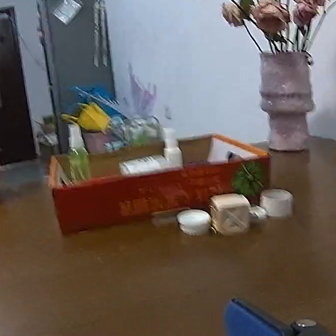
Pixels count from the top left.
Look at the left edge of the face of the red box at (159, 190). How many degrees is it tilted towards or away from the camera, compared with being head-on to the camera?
Towards by 16 degrees
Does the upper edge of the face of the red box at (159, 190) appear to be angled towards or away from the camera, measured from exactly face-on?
Towards
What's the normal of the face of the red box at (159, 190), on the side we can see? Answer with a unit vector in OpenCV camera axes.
[0.28, 0.25, -0.93]
